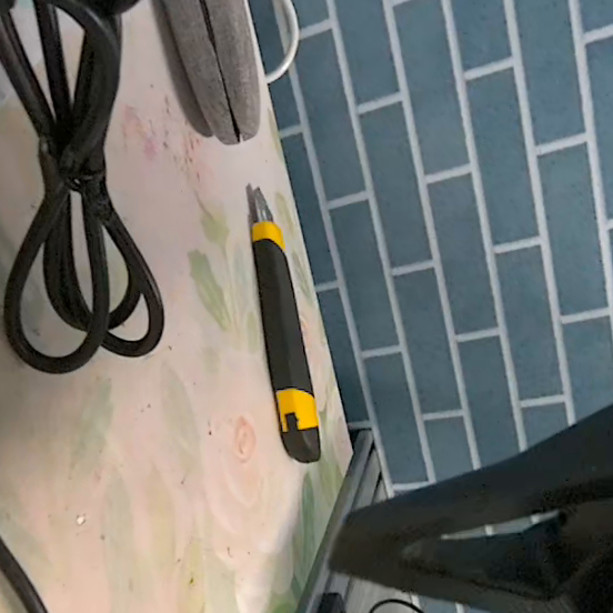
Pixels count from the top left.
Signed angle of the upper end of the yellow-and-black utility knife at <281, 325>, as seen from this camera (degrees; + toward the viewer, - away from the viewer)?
-7

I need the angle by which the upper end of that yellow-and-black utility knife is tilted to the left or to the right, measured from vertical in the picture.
left by 10 degrees

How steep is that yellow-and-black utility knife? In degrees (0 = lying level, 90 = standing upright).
2 degrees

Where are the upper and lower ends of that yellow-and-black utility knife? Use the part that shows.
<256, 184> and <306, 464>

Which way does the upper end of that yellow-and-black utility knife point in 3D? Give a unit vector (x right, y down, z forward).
x=-0.19, y=-0.97, z=0.13

